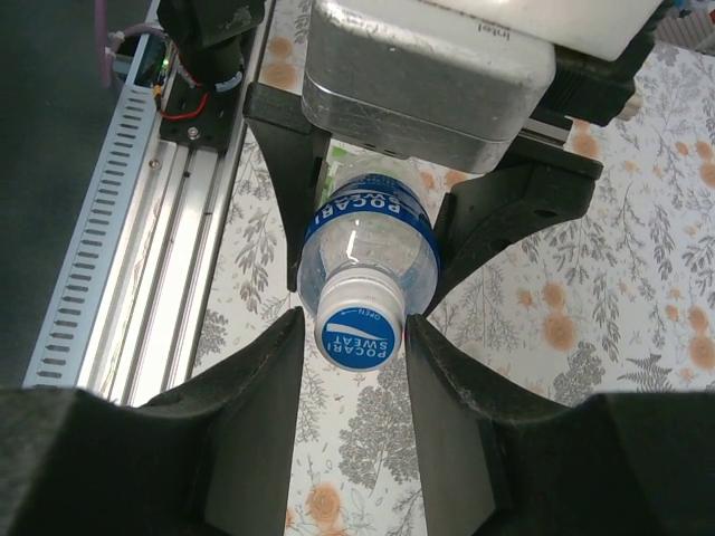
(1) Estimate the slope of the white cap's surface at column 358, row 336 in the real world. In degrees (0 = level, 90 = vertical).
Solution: 44°.
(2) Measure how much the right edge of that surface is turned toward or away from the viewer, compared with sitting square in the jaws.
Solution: Toward by 4°.
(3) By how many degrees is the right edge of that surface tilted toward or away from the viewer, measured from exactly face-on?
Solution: Toward by 5°.
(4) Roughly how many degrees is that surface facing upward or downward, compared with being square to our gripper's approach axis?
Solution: Up by 26°.
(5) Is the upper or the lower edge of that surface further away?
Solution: Lower.
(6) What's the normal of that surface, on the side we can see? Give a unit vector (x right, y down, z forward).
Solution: x=-0.07, y=0.41, z=-0.91
